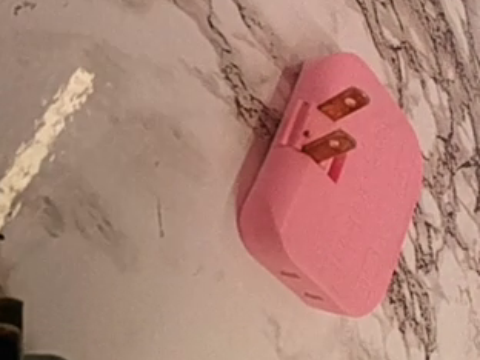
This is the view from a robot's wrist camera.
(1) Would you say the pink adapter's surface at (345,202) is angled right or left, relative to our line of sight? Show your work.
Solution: Normal (right, down, forward): [0.63, -0.03, -0.78]
Result: Right.
